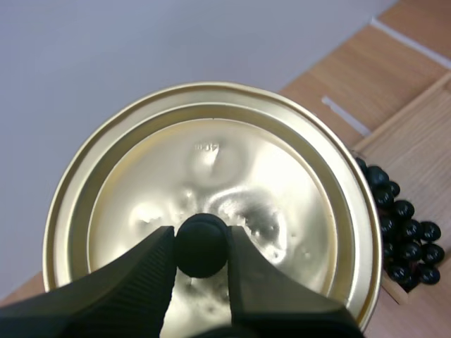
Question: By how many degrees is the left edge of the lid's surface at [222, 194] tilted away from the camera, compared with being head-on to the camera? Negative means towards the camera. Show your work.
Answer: Normal (right, down, forward): [-0.12, -0.13, -0.98]
Result: 8

